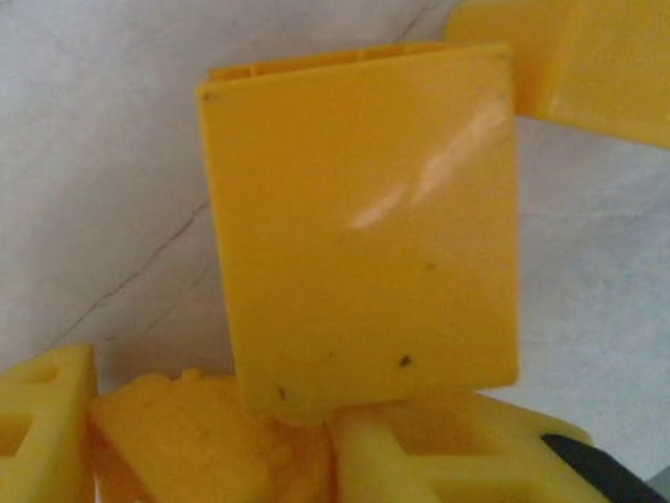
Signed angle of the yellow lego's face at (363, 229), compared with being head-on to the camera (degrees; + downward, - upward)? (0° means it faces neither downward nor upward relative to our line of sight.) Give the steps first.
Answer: Normal (right, down, forward): [0.17, 0.34, -0.93]
Result: 18
